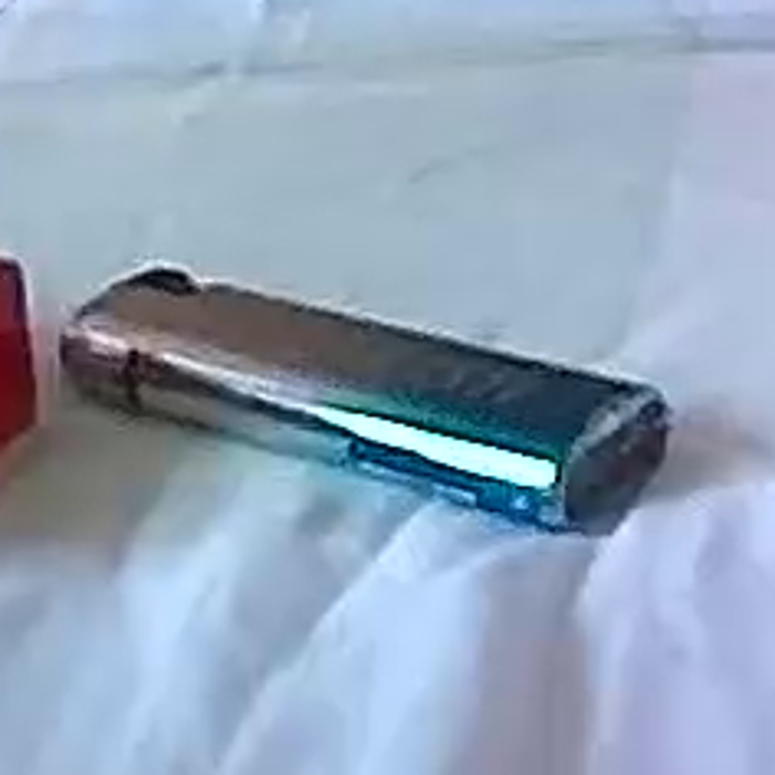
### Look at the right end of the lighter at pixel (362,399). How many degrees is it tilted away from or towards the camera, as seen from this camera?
37 degrees towards the camera

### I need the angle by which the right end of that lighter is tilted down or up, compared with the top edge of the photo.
15 degrees down

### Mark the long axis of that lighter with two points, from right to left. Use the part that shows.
(658,479) and (65,319)

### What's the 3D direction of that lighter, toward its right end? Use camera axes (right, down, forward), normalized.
x=0.78, y=0.21, z=-0.59

